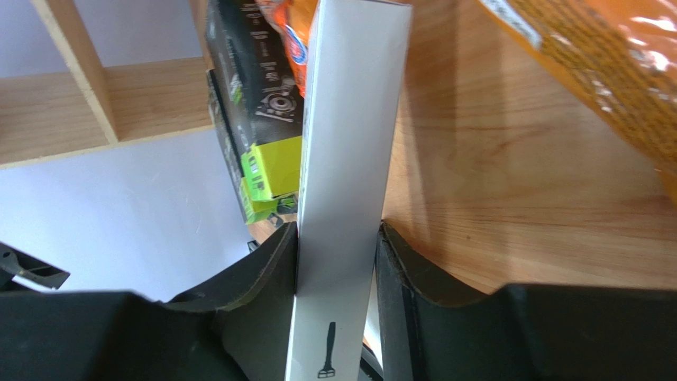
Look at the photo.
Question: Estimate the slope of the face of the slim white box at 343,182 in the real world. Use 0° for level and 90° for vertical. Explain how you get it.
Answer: Normal (right, down, forward): [0.12, 0.28, -0.95]
Up: [-0.87, 0.27, -0.41]
Result: 69°

